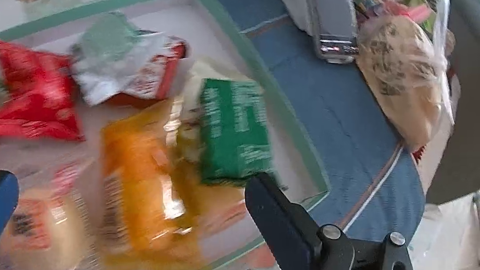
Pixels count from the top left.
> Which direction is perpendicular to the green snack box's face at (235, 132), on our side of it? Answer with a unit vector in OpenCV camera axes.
(0.30, -0.49, -0.82)
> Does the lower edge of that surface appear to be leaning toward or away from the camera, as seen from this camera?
Toward
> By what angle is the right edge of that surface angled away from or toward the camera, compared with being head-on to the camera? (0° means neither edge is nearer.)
19 deg away
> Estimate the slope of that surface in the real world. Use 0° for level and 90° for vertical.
9 deg
